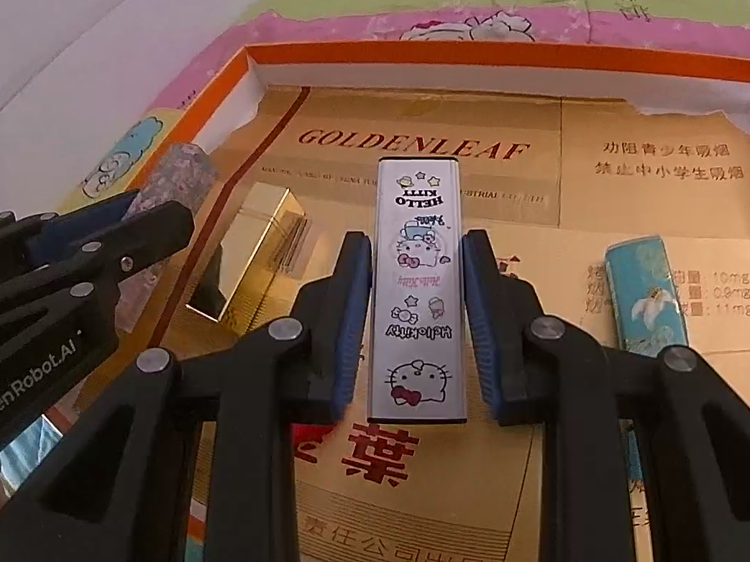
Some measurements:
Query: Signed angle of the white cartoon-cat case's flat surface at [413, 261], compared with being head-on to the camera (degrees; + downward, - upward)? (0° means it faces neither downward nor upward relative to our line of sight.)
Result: -20
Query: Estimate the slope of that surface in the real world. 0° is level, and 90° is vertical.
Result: 13 deg
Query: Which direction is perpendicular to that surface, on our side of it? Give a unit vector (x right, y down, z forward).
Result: [-0.16, -0.31, -0.94]
